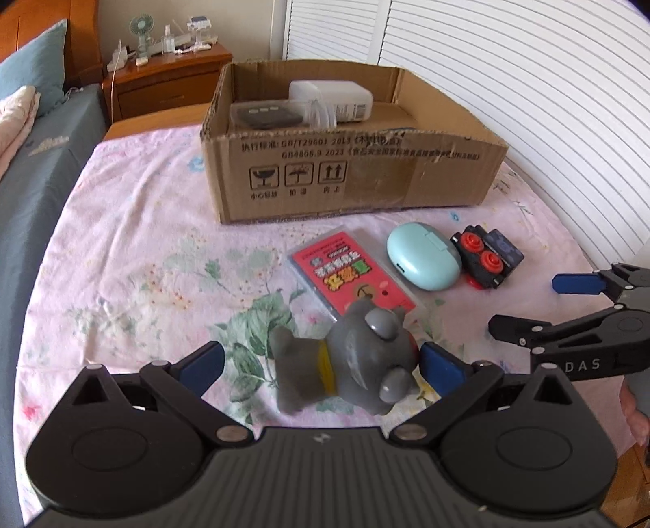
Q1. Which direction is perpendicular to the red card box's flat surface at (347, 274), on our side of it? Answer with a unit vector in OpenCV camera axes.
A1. (0.09, -0.62, -0.78)

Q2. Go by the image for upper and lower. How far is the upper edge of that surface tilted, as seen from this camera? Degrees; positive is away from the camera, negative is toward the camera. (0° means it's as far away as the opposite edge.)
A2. 37

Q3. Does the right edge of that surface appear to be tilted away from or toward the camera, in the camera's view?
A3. away from the camera

